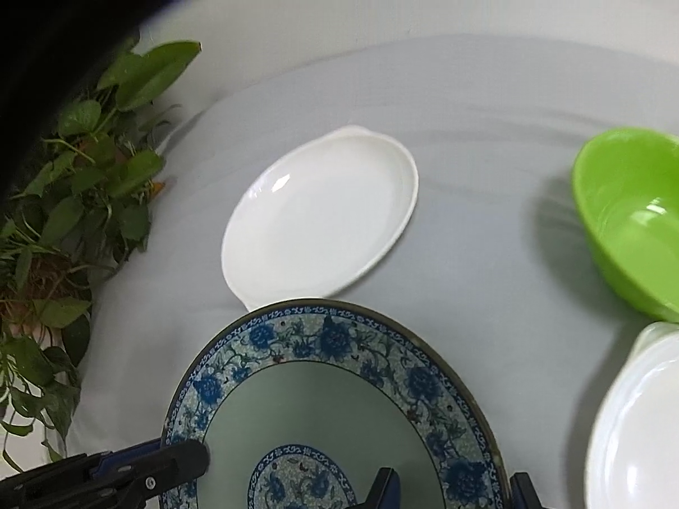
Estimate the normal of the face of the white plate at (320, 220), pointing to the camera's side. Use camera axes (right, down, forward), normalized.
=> (-0.40, -0.49, -0.77)
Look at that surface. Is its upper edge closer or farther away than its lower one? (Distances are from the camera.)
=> farther away
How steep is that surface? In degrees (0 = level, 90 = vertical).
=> 1 degree
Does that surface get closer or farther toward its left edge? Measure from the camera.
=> farther
